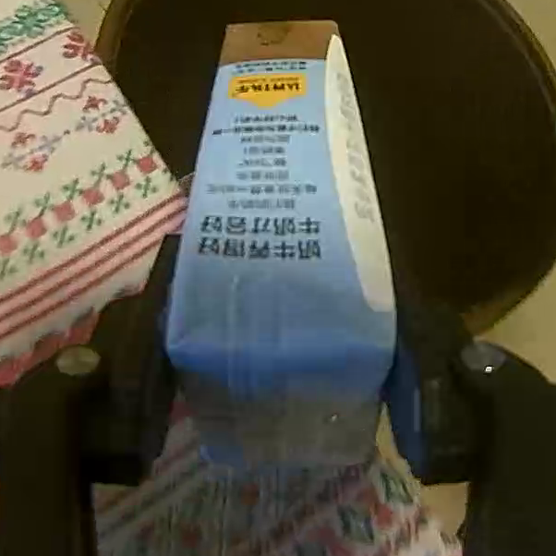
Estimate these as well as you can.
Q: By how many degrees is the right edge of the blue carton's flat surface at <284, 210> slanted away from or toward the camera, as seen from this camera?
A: away by 1 degree
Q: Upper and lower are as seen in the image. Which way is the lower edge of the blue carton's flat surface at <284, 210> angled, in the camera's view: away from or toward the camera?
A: toward
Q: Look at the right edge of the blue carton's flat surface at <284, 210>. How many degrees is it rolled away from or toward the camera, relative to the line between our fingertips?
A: 0 degrees
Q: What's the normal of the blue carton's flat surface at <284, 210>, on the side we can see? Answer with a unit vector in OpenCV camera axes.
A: [0.00, -0.63, -0.78]
